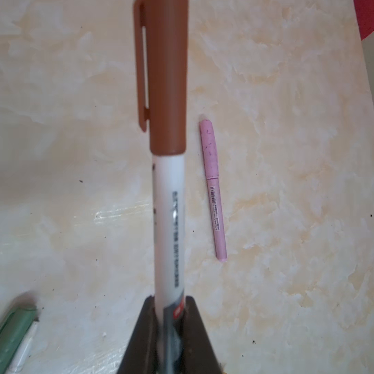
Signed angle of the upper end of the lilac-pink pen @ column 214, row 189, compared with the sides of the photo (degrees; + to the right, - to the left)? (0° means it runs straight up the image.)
-6

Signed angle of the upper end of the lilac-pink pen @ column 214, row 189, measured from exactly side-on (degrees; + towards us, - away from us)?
2

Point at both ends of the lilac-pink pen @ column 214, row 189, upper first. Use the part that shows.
column 206, row 119 and column 221, row 261

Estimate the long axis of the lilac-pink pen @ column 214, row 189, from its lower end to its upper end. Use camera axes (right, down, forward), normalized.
(-0.11, -0.99, -0.01)

